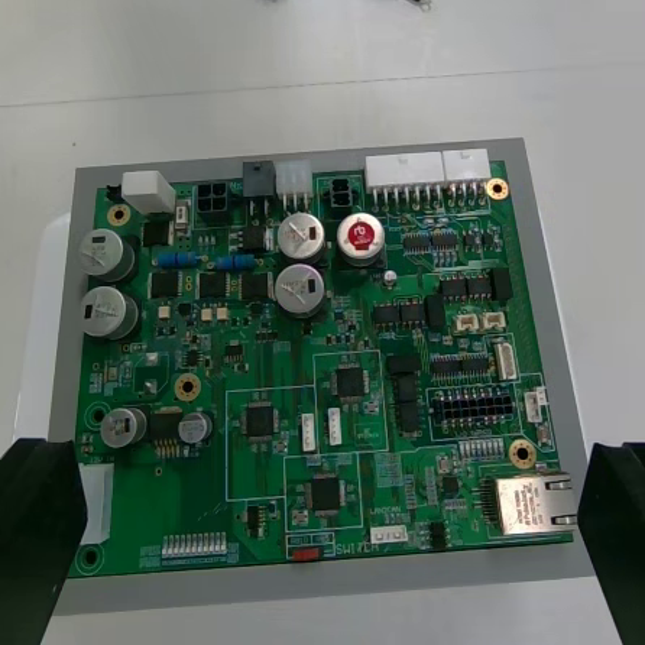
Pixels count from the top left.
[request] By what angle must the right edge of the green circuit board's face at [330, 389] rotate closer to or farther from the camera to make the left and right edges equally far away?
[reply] turn it 2 degrees farther from the camera
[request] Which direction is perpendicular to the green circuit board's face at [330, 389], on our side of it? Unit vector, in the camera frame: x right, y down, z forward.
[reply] (-0.05, -0.12, -0.99)
